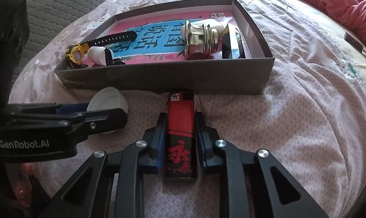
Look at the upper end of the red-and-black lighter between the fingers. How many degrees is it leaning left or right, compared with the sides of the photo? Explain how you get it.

Ends: upper (x=181, y=91); lower (x=180, y=179)
Result: 0°

